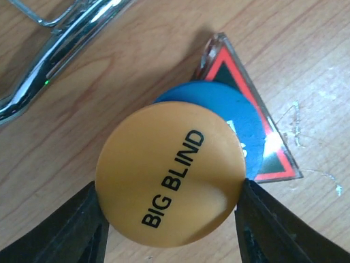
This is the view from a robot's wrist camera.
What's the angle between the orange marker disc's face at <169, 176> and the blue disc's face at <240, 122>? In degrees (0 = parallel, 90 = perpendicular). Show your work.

Normal (right, down, forward): (0.14, 0.25, -0.96)
Other normal: (0.16, 0.22, -0.96)
Result: 2 deg

